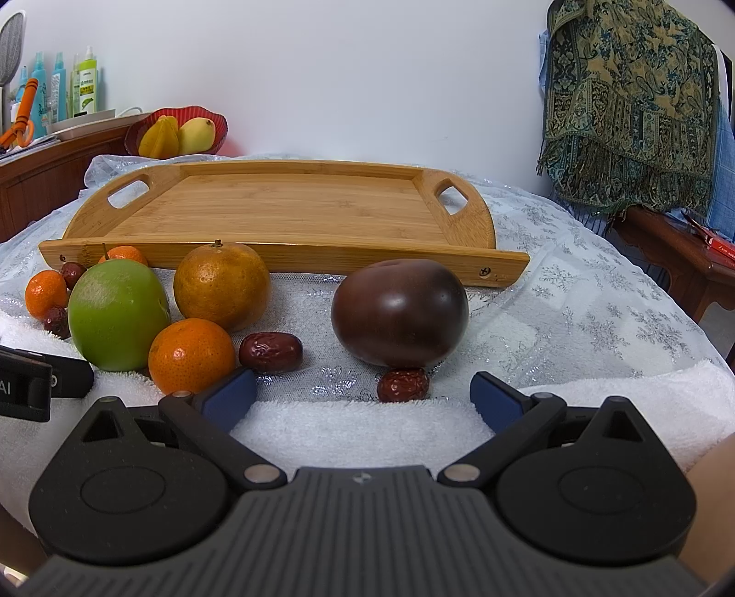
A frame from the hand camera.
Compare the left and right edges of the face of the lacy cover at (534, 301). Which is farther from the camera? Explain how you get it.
Normal (right, down, forward): (0.14, -0.81, -0.58)
Result: Right.
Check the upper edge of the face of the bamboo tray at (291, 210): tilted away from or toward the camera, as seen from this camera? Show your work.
Normal (right, down, forward): (0.08, -0.83, -0.56)
Result: Away.
